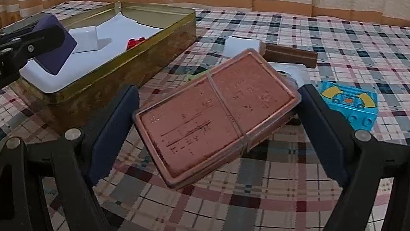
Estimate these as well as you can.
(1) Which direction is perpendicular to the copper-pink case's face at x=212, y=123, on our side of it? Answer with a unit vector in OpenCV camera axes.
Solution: (-0.08, -0.40, -0.91)
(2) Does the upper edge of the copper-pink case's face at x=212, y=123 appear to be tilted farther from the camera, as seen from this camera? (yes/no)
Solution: yes
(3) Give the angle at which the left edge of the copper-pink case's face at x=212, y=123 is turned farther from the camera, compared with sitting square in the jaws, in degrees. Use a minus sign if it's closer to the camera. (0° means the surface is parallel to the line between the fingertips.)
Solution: 2
